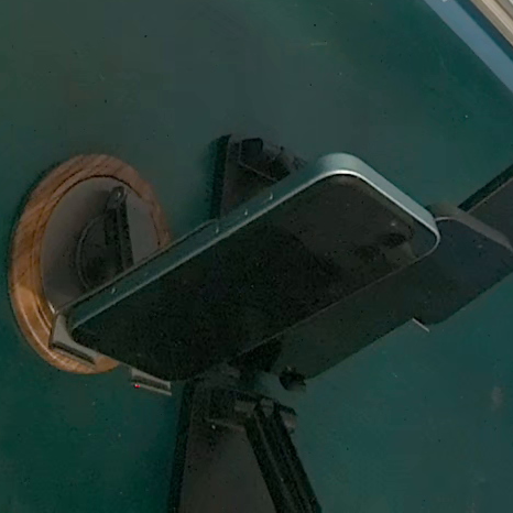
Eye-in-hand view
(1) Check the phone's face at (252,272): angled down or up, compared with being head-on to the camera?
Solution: Down
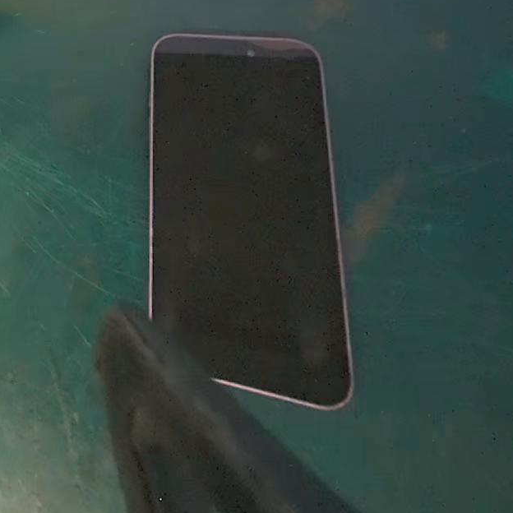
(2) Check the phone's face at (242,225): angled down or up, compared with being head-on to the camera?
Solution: Up
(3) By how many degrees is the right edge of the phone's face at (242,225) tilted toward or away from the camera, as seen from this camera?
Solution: 12° away
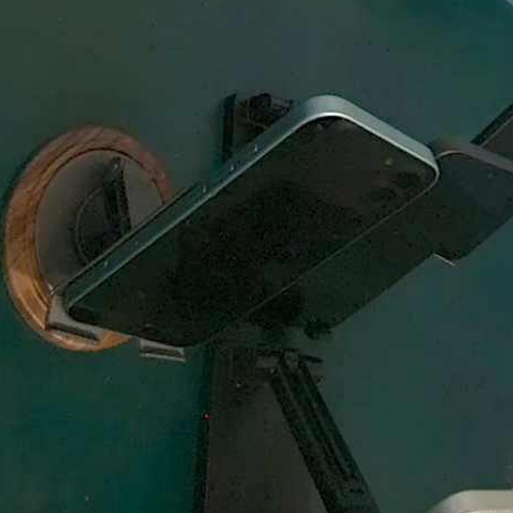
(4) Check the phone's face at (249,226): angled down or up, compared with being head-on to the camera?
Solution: Down
